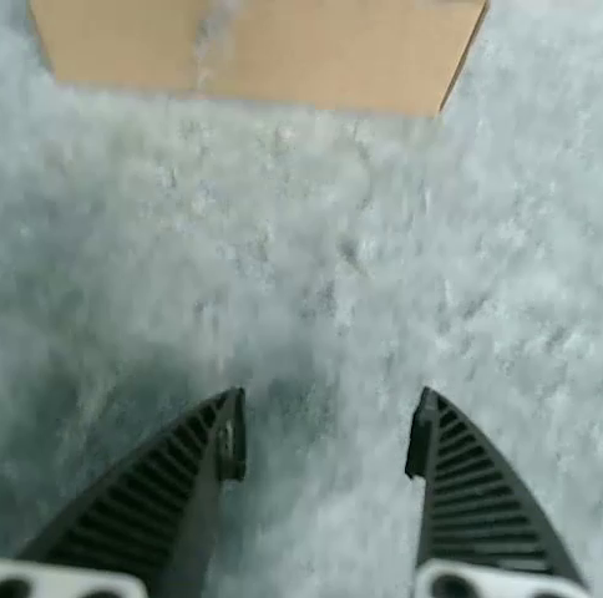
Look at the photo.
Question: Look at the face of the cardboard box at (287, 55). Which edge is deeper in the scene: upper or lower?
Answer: Lower

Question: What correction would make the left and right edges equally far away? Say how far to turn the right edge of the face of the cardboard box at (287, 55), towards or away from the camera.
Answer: Turn it away from the camera by 2°

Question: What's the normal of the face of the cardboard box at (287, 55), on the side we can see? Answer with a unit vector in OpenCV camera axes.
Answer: x=-0.02, y=0.91, z=-0.41

